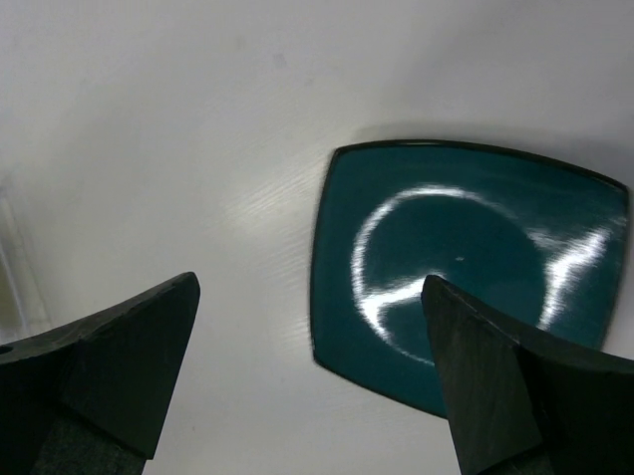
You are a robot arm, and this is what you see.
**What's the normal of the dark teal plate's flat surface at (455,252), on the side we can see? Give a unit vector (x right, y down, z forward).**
x=-0.40, y=0.25, z=-0.88

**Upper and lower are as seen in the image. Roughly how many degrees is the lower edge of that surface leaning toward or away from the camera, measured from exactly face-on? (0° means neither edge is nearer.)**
away from the camera by 17 degrees

